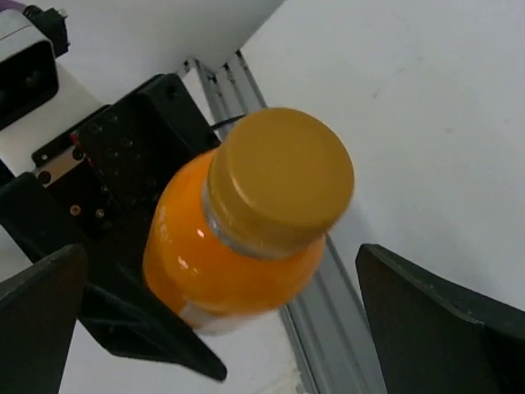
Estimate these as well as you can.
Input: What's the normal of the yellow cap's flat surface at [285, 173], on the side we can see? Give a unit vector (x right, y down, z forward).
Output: (0.16, -0.41, -0.90)
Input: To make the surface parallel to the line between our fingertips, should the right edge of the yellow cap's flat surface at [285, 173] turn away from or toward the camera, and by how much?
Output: Turn it toward the camera by 5°
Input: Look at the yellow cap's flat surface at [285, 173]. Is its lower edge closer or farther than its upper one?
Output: Closer
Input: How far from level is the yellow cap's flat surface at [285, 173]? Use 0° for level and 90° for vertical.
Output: 51°
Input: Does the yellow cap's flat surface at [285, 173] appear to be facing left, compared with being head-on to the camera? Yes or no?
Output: No
